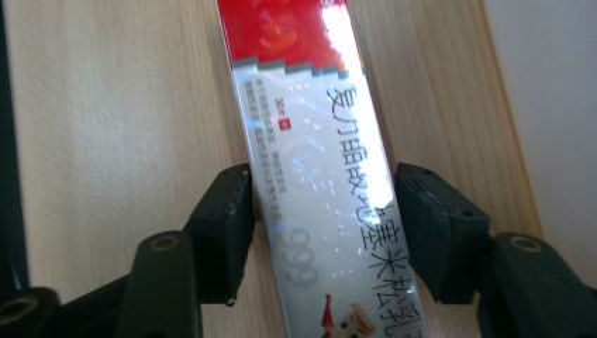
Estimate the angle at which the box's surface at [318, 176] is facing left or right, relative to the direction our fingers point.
Left by 1°
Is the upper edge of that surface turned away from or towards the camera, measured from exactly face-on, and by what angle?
Away by 1°
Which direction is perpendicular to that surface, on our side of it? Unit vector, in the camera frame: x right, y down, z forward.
x=0.00, y=-0.04, z=-1.00
